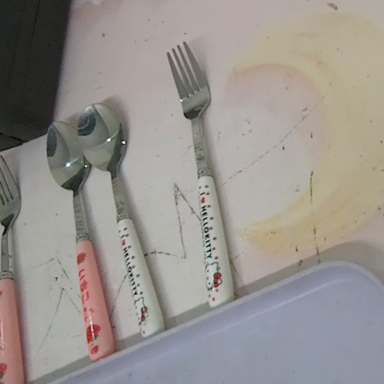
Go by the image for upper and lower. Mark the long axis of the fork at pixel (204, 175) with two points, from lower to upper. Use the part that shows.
(223, 304) and (185, 42)
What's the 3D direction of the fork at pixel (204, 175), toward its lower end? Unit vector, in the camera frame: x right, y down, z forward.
(0.12, 0.86, -0.49)
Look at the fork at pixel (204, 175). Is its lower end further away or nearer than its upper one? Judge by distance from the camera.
Nearer.
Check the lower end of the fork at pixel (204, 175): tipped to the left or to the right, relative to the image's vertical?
Right.
